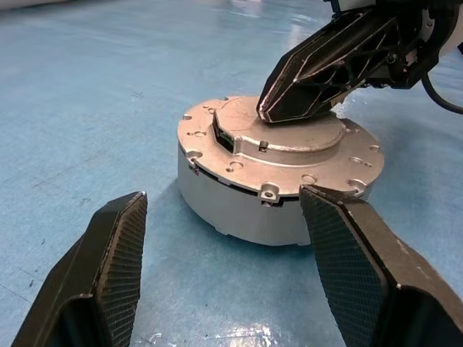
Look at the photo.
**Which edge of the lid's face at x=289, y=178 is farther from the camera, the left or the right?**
the right edge

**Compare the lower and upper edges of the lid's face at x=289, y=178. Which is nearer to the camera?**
the lower edge

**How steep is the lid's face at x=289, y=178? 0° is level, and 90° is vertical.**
2°

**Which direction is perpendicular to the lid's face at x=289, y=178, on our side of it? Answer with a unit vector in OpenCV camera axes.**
x=0.09, y=-0.79, z=-0.61

